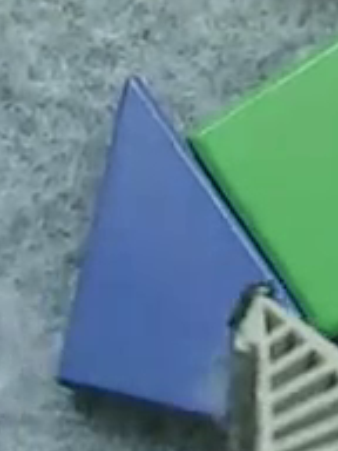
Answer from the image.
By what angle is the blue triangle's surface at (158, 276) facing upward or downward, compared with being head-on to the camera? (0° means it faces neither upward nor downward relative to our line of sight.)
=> 5 degrees up
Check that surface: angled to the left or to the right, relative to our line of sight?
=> left
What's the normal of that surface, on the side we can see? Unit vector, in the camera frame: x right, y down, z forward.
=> [-0.14, -0.14, -0.98]
